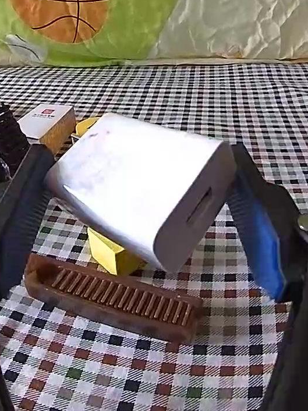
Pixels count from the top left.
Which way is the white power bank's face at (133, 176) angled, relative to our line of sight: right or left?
left
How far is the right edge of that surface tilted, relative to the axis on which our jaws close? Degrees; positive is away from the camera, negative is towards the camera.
-22
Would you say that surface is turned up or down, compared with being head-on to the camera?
up
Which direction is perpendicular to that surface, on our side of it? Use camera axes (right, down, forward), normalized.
x=-0.33, y=-0.55, z=-0.77
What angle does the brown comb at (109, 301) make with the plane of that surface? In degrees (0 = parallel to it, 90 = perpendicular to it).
12 deg
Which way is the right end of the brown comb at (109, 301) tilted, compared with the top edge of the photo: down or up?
down
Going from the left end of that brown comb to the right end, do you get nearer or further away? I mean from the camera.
nearer
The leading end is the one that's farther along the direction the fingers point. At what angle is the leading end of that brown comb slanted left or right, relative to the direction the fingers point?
69 deg left
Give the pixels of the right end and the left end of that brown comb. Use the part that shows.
(198, 322) and (24, 270)
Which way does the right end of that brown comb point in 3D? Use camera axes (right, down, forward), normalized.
x=0.95, y=0.18, z=-0.26
